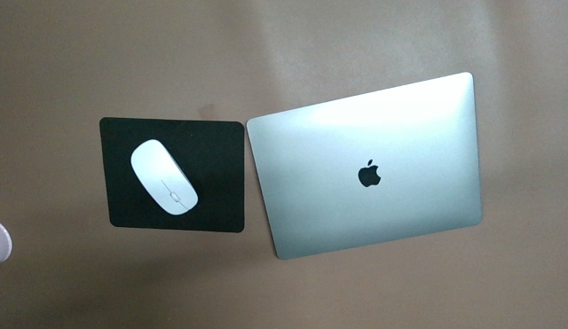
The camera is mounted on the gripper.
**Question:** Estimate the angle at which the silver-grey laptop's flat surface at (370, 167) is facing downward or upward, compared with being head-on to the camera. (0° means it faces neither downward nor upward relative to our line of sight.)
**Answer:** 8 degrees downward

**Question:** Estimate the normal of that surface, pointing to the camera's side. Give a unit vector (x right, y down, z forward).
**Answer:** (-0.04, 0.12, -0.99)

